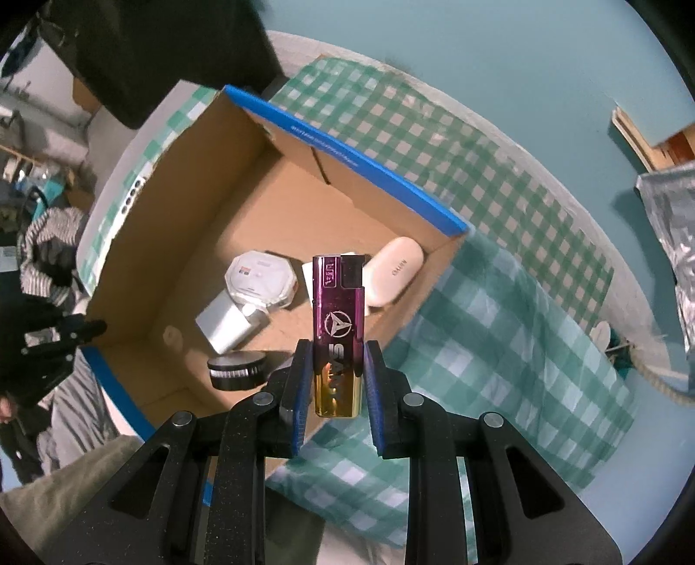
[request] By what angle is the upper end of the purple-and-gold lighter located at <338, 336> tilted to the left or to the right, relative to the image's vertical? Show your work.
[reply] Ends: upper <338, 255>; lower <337, 417>
Result: 0°
